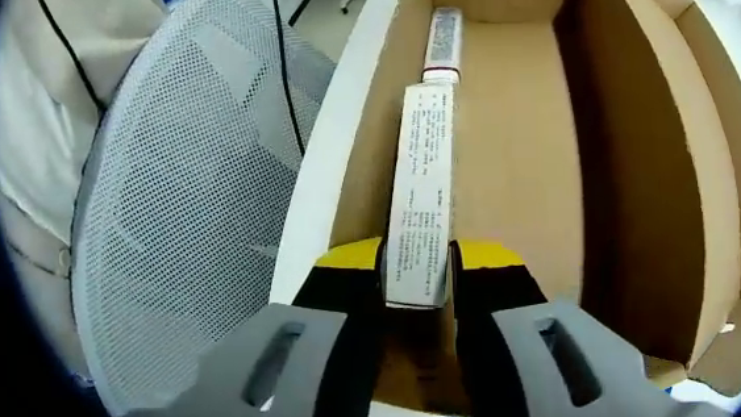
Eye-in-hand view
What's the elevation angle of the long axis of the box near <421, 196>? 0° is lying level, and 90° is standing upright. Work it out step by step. Ends: upper <429, 83>; lower <412, 308>
Axis, lower to upper (right, down, forward): x=0.14, y=-0.97, z=0.19
Up: x=-0.38, y=-0.25, z=-0.89
Result: 1°
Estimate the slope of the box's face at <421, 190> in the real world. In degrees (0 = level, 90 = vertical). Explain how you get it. Normal (right, down, forward): x=-0.31, y=-0.23, z=-0.92
Up: x=-0.38, y=-0.25, z=-0.89
Result: 5°
